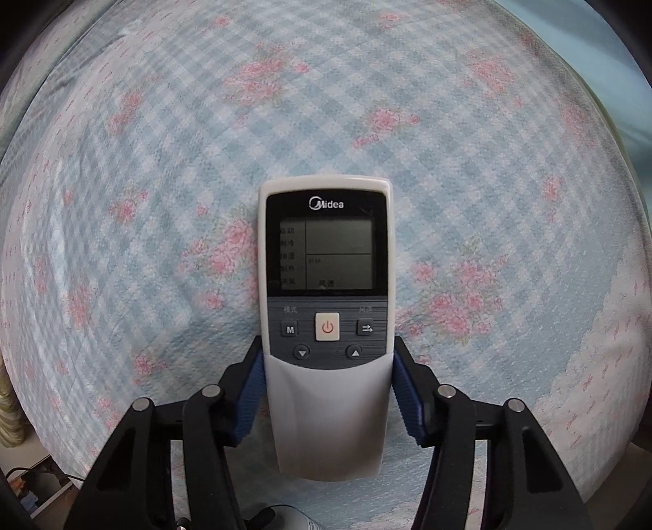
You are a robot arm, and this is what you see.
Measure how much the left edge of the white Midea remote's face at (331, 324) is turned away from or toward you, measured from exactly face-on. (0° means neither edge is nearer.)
away from me by 2°
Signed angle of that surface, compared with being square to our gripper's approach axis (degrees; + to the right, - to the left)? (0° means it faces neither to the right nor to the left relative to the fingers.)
-3
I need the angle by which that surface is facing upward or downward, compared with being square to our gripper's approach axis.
upward by 11°
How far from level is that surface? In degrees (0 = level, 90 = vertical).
1°
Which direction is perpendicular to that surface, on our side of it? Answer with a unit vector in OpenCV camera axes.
[-0.05, 0.01, -1.00]
